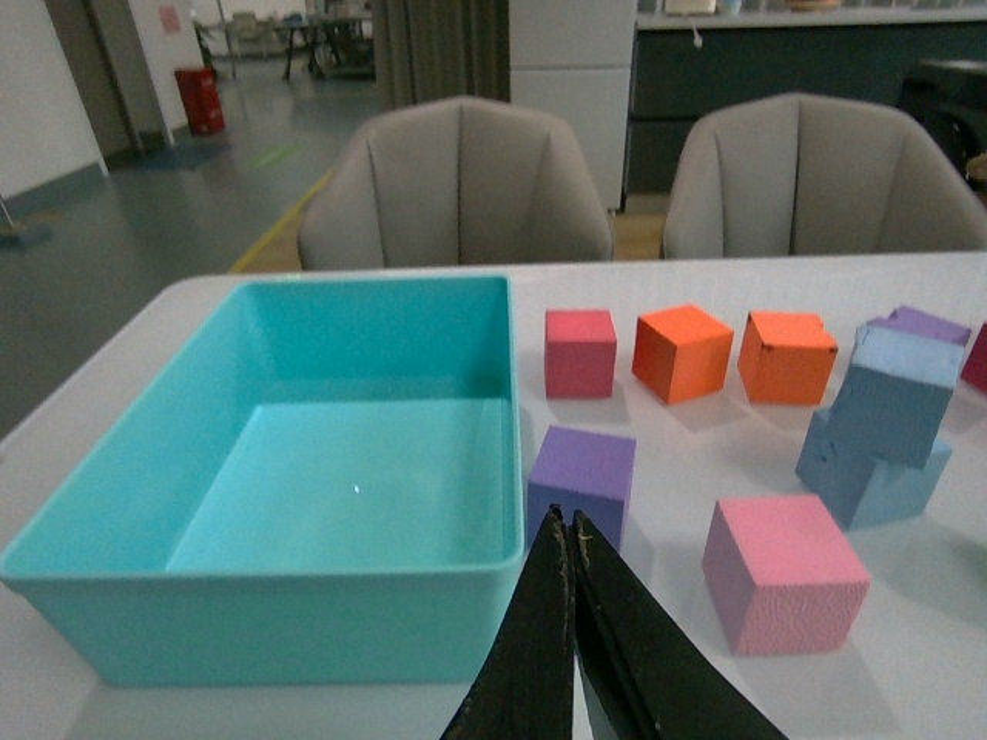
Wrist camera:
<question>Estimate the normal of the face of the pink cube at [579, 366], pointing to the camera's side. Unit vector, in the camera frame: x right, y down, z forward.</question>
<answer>[-0.08, 0.54, -0.84]</answer>
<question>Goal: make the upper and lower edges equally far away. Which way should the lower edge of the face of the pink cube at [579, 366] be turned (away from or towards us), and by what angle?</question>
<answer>turn it 32 deg towards us</answer>
